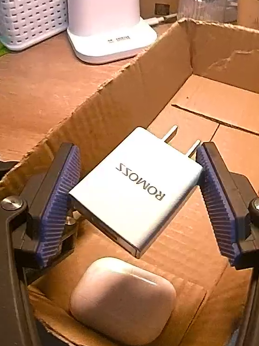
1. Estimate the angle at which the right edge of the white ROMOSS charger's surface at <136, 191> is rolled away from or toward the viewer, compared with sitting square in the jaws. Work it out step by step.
Normal (right, down, forward): [-0.01, -0.44, -0.90]
Line between the fingertips: [1.00, 0.01, -0.02]
Result: 0°
